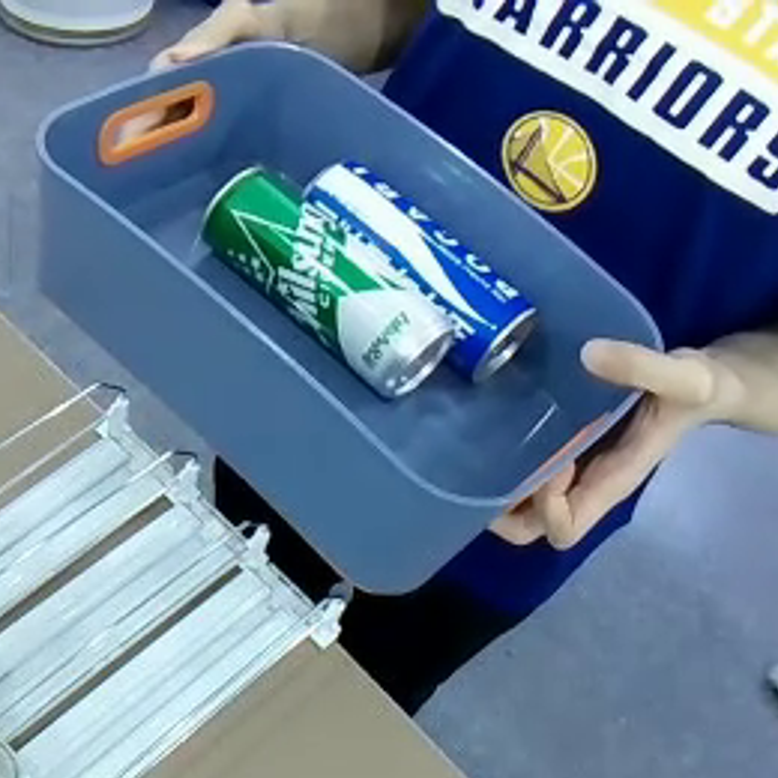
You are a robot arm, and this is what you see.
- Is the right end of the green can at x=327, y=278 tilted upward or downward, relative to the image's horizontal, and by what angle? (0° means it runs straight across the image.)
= 40 degrees down.
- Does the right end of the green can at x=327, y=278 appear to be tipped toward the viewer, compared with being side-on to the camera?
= Yes.
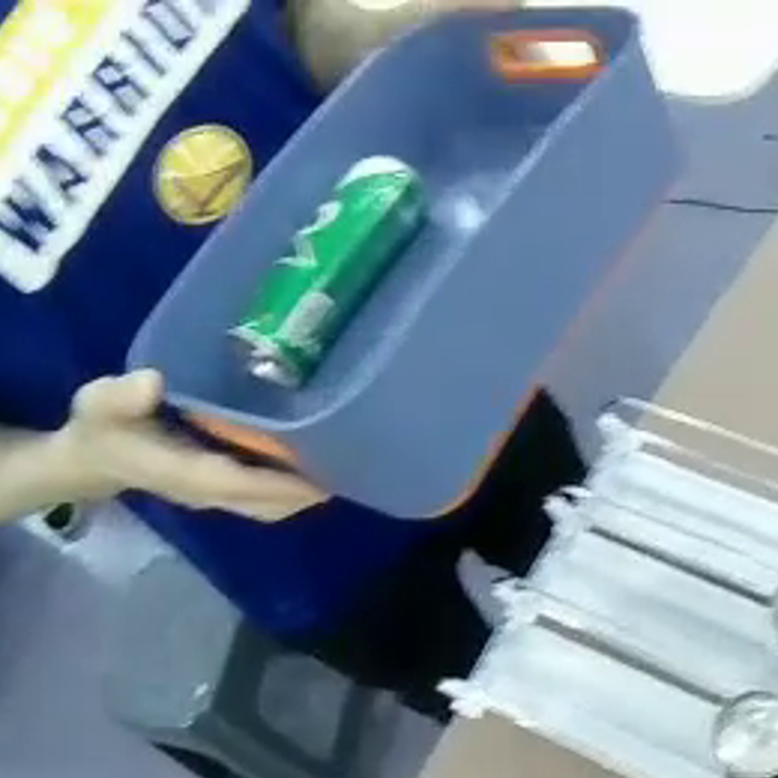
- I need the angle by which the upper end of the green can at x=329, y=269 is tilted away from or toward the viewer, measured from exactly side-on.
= 19 degrees away.
